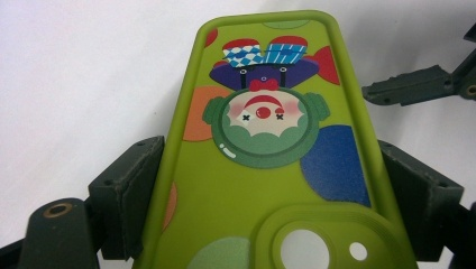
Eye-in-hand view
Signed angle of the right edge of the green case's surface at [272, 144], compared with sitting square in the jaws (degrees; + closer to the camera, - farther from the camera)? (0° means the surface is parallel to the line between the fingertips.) 8
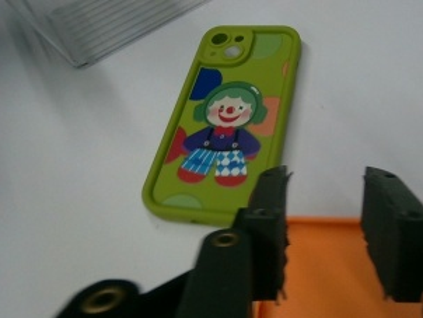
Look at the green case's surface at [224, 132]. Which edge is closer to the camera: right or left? right
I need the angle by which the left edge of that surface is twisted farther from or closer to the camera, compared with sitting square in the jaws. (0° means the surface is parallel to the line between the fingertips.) 7 degrees farther
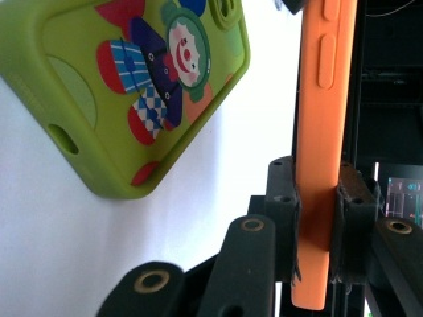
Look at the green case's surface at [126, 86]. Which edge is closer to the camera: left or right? left
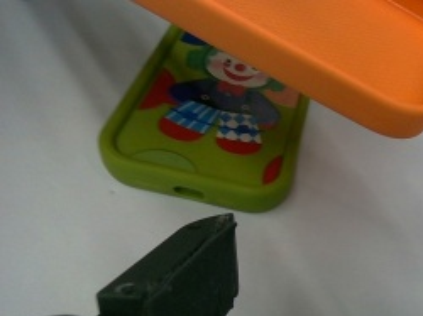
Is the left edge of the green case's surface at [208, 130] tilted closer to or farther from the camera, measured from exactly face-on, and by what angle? 2 degrees farther
